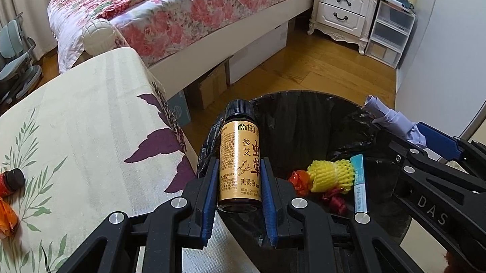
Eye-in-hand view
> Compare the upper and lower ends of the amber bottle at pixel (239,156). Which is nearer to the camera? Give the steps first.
Ends: lower (240,212); upper (238,99)
Axis, upper to lower (right, down, forward): (0.03, 0.84, -0.55)
Result: The lower end.
